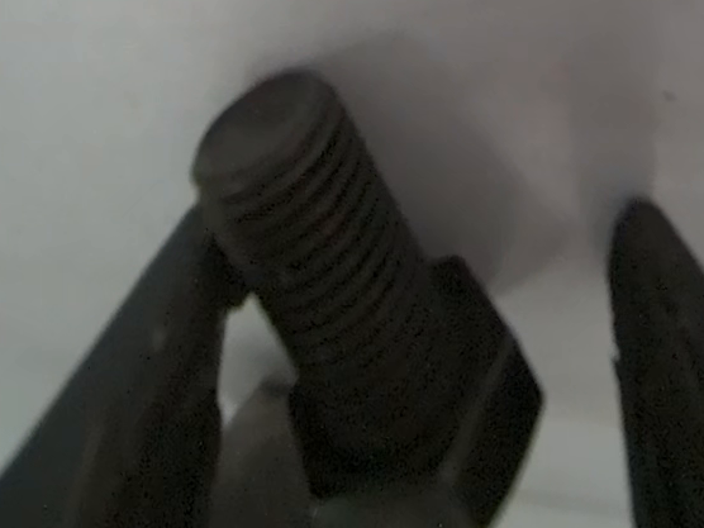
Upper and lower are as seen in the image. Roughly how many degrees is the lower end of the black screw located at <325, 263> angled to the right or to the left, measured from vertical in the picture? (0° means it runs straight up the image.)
to the right by 28°
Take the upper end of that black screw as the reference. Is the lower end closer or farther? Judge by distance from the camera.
farther
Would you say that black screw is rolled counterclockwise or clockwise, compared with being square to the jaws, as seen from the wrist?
counterclockwise
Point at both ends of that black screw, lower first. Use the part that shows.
<425, 455> and <239, 97>
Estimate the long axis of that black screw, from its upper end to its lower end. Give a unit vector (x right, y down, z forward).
(0.50, 0.77, 0.40)
